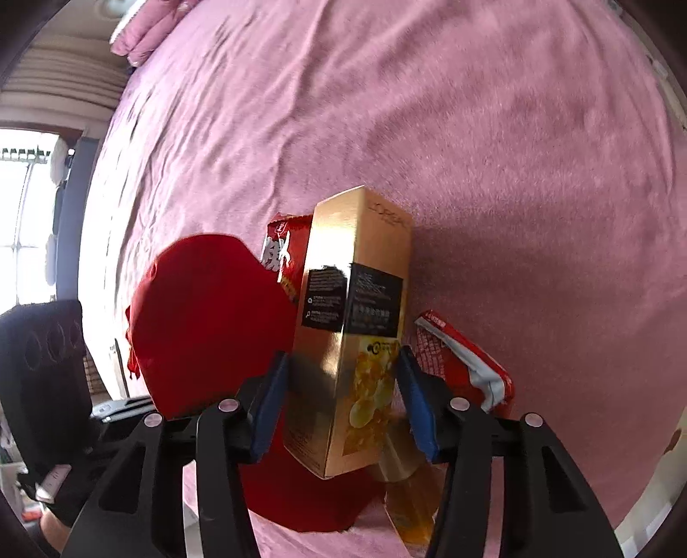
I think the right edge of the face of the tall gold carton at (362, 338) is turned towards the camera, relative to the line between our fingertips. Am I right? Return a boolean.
False
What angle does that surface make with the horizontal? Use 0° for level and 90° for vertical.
62°
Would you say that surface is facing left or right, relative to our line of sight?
Right
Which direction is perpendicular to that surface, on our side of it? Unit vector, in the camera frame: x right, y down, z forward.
x=0.58, y=0.01, z=-0.82
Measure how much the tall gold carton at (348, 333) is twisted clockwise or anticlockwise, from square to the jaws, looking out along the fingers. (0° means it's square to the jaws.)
7° clockwise
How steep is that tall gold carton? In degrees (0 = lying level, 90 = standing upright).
8°
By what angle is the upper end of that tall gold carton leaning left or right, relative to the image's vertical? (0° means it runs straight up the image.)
7° right
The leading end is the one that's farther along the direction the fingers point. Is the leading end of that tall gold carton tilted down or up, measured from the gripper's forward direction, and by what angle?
72° up
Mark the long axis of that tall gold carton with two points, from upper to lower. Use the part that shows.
(366, 186) and (328, 478)
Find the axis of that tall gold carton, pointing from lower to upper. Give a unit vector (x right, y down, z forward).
x=0.12, y=-0.99, z=0.10
